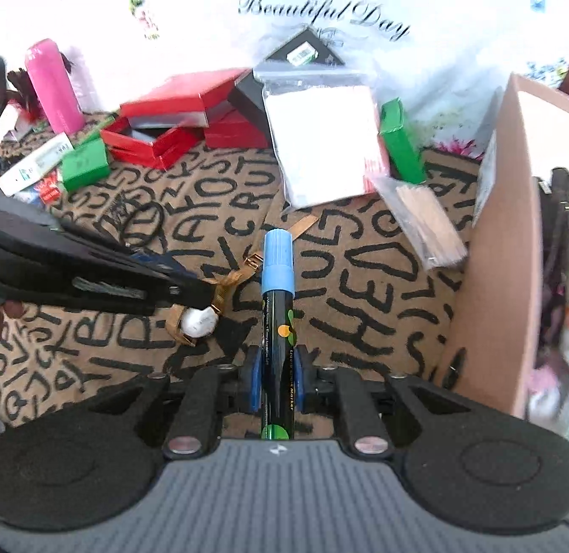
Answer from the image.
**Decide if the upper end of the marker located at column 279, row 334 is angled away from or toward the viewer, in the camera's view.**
Away from the viewer.

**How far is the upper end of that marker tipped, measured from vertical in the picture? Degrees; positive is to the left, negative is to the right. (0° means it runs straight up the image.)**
-1

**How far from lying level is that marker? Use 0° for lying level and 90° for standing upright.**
3°.

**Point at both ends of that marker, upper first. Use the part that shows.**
column 280, row 229 and column 278, row 439

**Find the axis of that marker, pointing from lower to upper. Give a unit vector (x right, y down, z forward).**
x=0.00, y=-0.84, z=0.55

